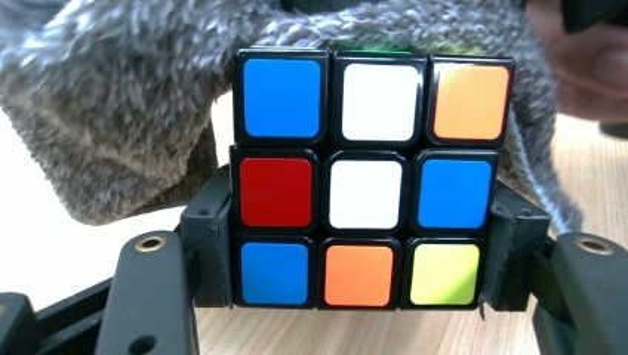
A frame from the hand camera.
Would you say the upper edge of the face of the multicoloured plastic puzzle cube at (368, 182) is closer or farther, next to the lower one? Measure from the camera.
Closer

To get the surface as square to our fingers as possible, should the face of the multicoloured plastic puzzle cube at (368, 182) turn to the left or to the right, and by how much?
Turn it to the right by 1°

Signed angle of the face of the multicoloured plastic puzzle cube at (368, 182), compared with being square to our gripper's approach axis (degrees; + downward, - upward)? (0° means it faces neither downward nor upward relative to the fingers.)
-5

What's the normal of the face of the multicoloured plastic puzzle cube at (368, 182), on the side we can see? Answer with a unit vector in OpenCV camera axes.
(-0.01, 0.22, -0.98)

